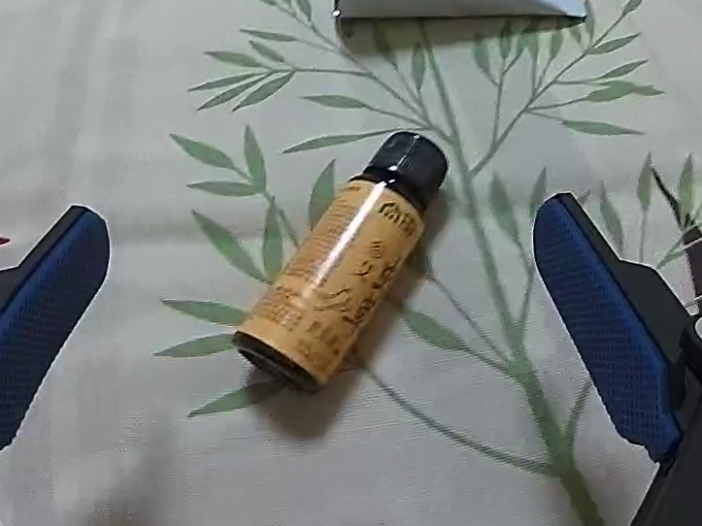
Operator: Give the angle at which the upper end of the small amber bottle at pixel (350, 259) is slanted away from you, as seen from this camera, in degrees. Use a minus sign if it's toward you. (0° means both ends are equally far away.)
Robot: 23
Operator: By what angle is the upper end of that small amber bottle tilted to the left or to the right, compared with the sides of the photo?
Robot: 32 deg to the right
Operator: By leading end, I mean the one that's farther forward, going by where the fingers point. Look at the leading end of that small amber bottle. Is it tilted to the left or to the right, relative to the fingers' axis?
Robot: to the right
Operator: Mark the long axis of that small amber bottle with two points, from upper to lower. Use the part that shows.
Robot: (424, 136) and (272, 377)
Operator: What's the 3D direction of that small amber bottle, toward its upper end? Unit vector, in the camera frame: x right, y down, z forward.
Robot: (0.48, -0.80, 0.36)
